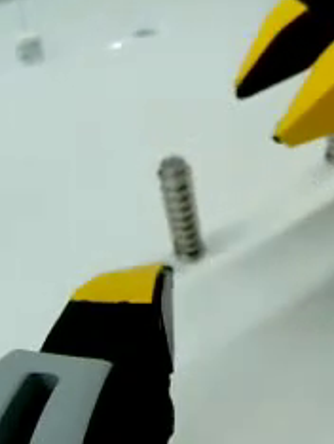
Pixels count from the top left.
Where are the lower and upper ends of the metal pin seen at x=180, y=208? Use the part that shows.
x=191, y=260 and x=171, y=156
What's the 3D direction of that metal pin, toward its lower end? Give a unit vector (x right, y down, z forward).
x=0.14, y=0.71, z=0.68
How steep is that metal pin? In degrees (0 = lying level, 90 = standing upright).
89 degrees.
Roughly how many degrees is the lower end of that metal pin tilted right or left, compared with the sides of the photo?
10 degrees right.
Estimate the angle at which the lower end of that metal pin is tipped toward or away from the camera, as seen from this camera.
43 degrees away from the camera.
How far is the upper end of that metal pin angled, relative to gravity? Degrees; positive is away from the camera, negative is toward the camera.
-1
